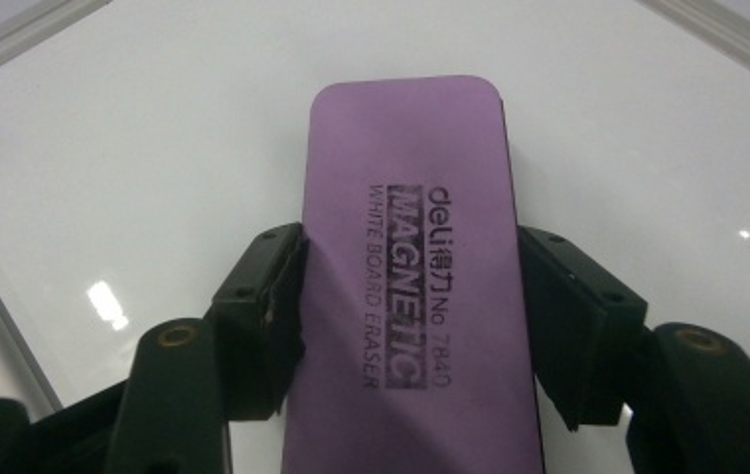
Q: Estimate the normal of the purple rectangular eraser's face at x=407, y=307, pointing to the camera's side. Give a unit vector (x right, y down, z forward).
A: [-0.08, -0.32, -0.94]
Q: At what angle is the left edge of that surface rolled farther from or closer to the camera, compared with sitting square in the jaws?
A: 7° farther
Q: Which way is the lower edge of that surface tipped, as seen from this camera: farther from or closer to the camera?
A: Closer
